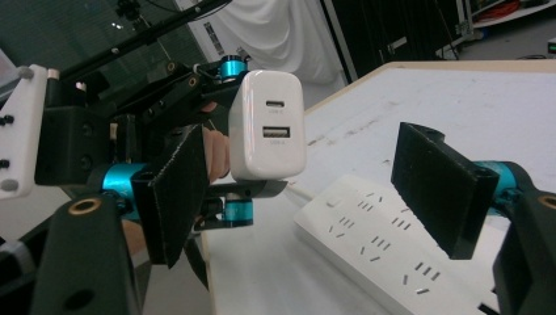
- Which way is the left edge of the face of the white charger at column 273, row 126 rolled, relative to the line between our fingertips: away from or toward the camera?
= toward the camera
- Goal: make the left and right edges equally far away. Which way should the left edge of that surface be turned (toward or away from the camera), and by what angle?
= turn it away from the camera by 15 degrees
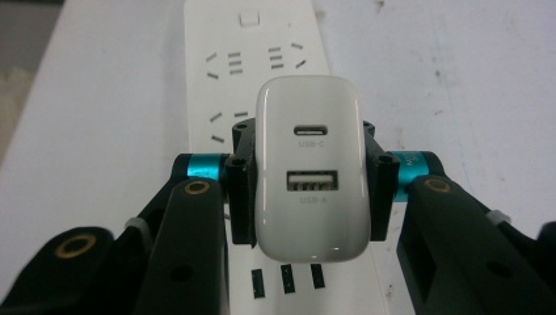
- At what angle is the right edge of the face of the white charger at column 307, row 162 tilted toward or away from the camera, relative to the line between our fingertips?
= toward the camera by 4 degrees
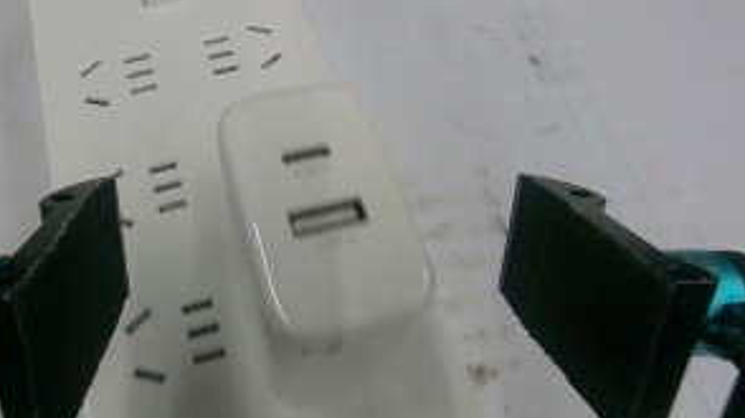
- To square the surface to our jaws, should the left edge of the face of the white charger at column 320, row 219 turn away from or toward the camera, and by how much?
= turn it toward the camera by 3 degrees
